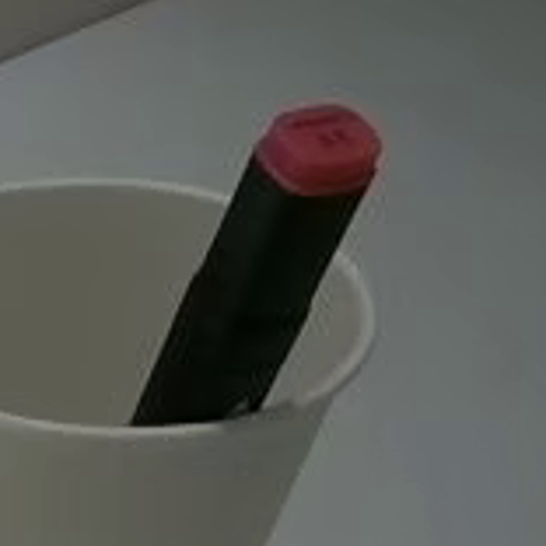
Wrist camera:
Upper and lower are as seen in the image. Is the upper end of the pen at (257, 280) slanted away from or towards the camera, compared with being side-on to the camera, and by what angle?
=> towards the camera by 38°
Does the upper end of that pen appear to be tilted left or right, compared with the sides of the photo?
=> right
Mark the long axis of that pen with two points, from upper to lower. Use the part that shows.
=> (336, 105) and (185, 441)
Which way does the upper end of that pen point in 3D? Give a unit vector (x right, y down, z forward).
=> x=0.28, y=-0.75, z=-0.60
